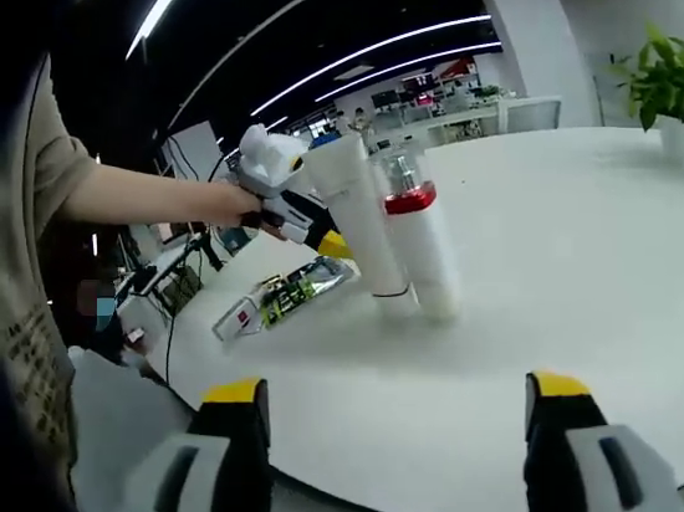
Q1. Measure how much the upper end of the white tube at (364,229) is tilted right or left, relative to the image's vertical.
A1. Left by 22°.

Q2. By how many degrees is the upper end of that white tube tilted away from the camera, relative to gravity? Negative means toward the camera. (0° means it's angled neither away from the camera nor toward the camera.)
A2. 5

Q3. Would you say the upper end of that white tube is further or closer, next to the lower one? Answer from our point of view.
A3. Closer.

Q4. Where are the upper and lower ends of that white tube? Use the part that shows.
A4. (329,141) and (400,316)

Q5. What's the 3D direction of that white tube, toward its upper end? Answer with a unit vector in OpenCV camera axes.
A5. x=-0.40, y=-0.86, z=-0.33

